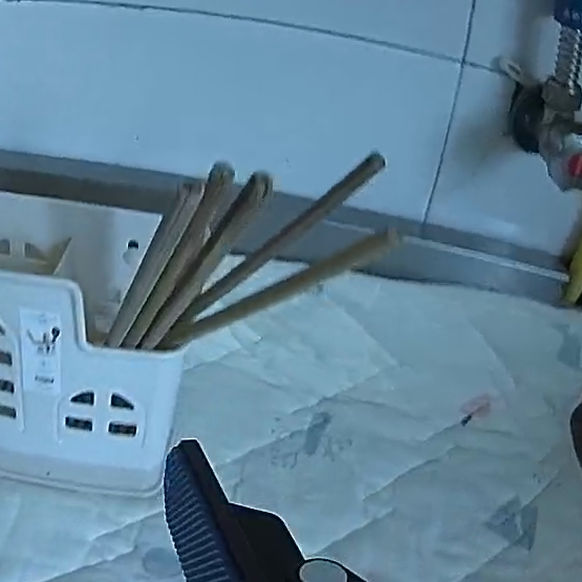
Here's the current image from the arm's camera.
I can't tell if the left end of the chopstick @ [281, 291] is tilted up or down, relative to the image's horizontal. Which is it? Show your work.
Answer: Ends: left [163, 344]; right [398, 236]
Result: Down
